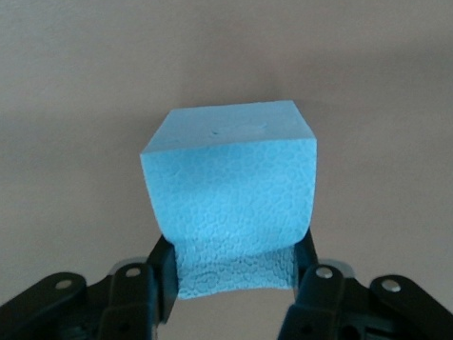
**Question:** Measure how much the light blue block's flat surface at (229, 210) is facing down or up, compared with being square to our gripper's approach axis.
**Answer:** 12 degrees down

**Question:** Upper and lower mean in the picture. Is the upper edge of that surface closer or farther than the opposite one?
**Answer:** closer

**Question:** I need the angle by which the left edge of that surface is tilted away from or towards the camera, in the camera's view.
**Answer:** 0 degrees

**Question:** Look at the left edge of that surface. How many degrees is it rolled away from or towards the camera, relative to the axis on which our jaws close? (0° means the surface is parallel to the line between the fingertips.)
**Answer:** 4 degrees towards

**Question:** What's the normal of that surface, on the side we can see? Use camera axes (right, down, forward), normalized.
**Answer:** [-0.01, 0.43, -0.90]

